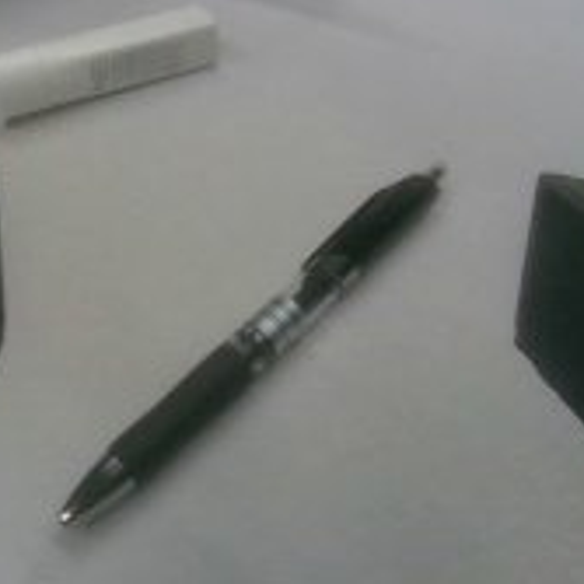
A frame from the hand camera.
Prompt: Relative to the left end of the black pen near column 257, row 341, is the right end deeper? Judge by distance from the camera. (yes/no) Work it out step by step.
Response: Ends: right column 438, row 166; left column 64, row 527
Axis, left to right (right, down, forward): x=0.61, y=-0.58, z=0.54
Result: yes

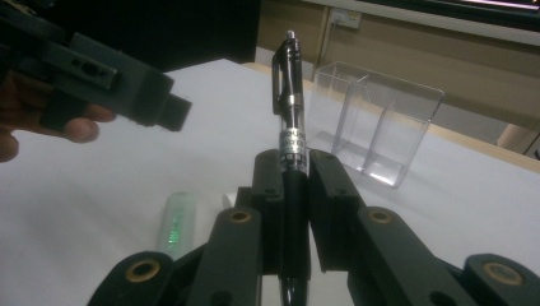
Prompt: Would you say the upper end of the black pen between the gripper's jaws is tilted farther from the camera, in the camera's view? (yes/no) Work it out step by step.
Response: Ends: upper column 285, row 31; lower column 300, row 305
Axis, lower to upper (right, down, forward): x=-0.01, y=-0.85, z=0.53
Result: yes

